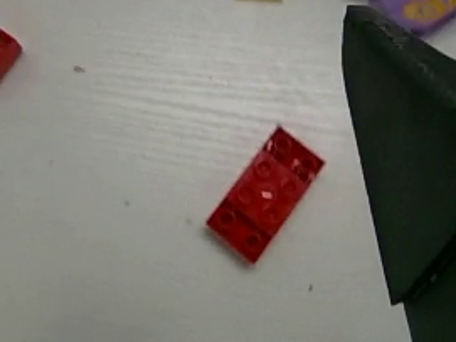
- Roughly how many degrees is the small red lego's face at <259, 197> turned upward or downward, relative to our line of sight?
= upward by 3 degrees
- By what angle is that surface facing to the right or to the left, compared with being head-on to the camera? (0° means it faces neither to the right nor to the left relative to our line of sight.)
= to the right by 5 degrees
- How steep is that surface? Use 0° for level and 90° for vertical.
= 2 degrees
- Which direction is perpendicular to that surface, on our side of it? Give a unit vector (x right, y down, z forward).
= (0.05, -0.08, -1.00)
